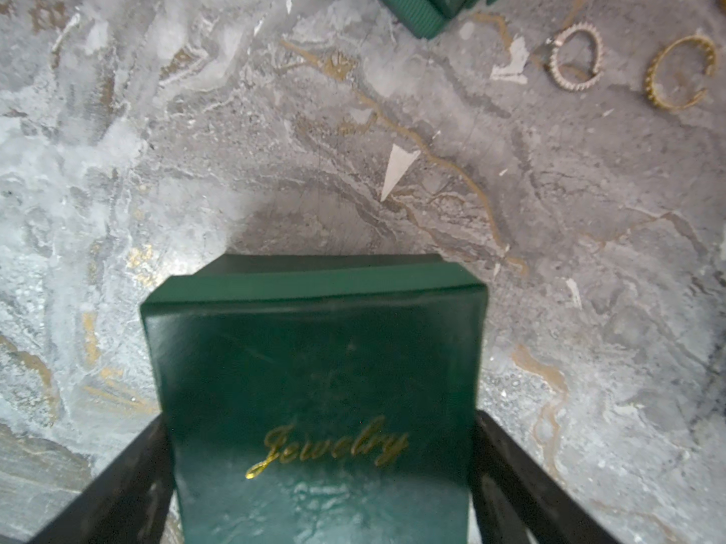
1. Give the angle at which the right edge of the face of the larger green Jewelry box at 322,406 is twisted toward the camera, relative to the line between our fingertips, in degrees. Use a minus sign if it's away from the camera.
-4
